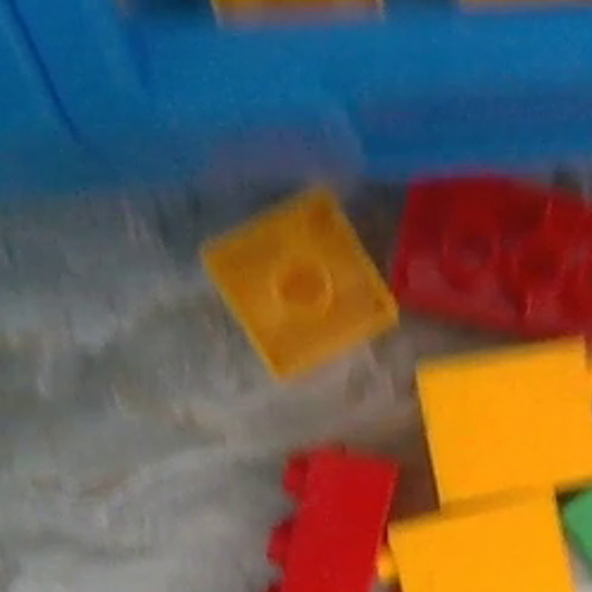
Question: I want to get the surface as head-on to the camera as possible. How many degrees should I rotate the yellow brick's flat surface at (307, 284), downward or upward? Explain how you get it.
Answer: Normal (right, down, forward): (-0.14, 0.00, -0.99)
Result: turn it 1° downward

